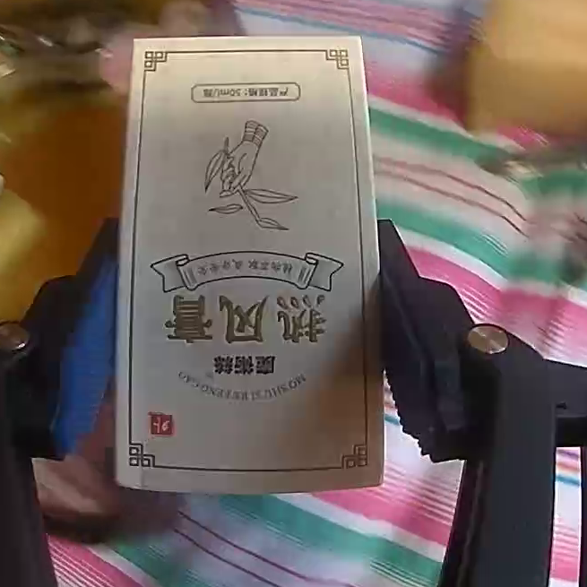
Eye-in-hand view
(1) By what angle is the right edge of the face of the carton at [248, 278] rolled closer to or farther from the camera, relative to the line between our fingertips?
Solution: closer by 1°
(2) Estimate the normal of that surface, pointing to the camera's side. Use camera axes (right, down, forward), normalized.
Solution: x=0.07, y=-0.09, z=-0.99
